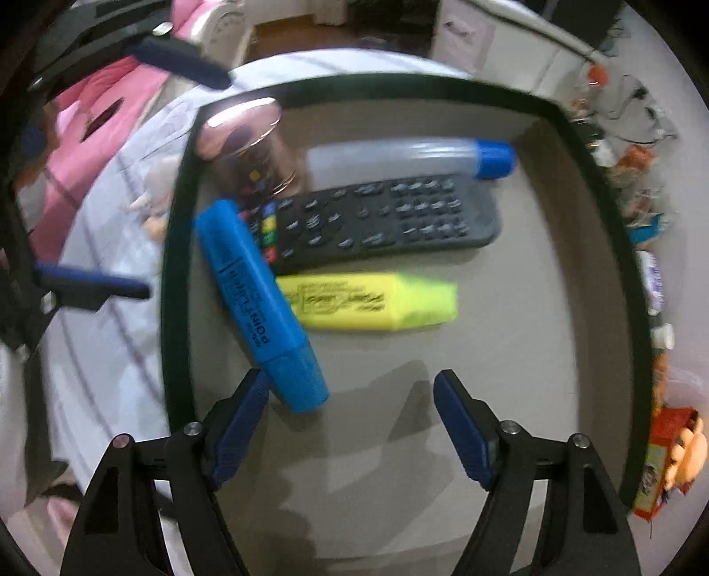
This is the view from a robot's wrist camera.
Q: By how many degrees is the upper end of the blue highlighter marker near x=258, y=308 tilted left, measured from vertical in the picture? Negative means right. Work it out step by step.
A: Ends: upper x=212, y=202; lower x=314, y=409
Result: 26
